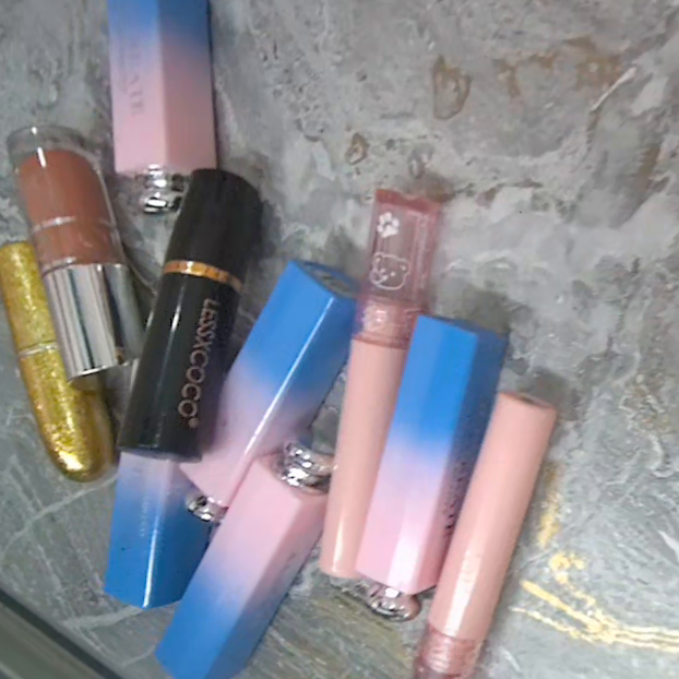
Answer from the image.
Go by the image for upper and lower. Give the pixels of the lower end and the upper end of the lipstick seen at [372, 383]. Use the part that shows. [332, 576] and [411, 195]
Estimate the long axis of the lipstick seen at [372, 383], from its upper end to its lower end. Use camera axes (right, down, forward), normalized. (-0.22, 0.98, 0.03)
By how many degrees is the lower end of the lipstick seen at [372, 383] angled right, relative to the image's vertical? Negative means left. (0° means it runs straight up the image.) -12
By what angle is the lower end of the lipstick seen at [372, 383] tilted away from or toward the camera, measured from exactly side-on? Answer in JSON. {"direction": "away", "degrees": 4}
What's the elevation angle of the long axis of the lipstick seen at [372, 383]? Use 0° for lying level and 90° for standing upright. 4°
